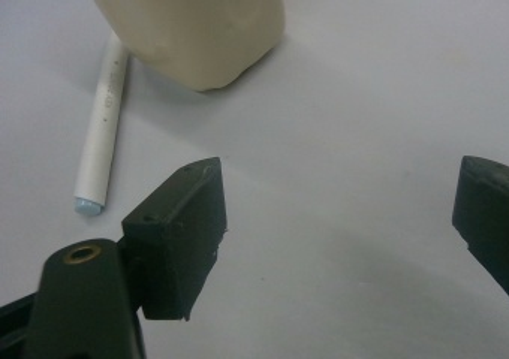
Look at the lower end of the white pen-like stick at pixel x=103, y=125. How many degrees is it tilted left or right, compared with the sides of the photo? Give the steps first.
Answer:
Ends: lower x=88, y=214; upper x=119, y=35
Result: left by 10°
